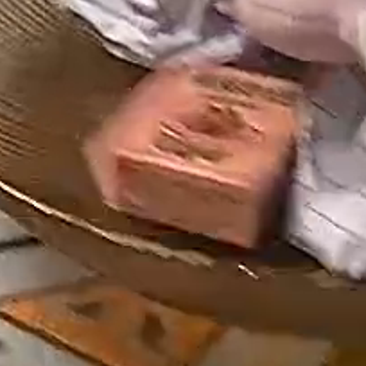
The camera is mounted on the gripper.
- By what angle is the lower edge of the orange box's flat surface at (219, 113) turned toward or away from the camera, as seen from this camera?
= toward the camera by 57 degrees
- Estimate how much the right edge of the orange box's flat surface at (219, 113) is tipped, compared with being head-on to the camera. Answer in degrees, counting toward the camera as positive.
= -4
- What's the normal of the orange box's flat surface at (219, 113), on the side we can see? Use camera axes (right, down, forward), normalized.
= (0.02, -0.80, -0.60)
